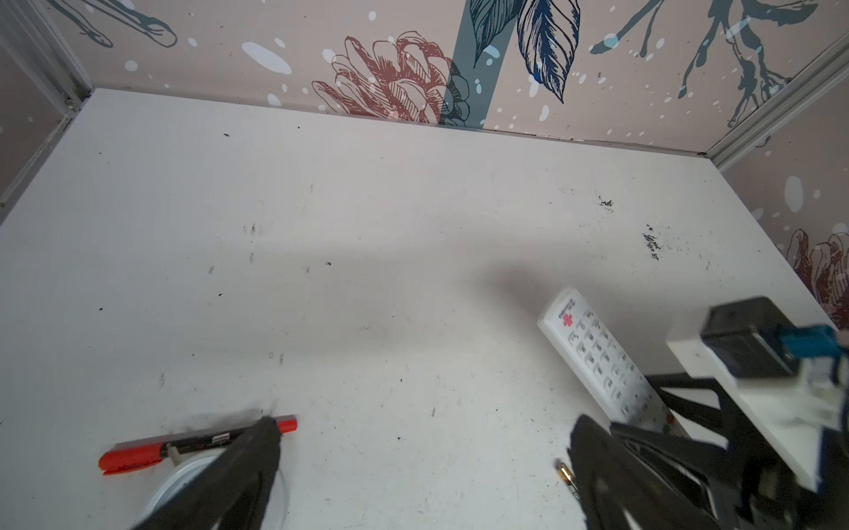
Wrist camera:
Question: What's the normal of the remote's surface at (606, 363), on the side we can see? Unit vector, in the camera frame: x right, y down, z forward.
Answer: (0.30, -0.29, -0.91)

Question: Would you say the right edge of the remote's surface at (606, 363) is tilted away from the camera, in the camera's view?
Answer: Yes

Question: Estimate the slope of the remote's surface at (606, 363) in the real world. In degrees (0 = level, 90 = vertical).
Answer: 14°

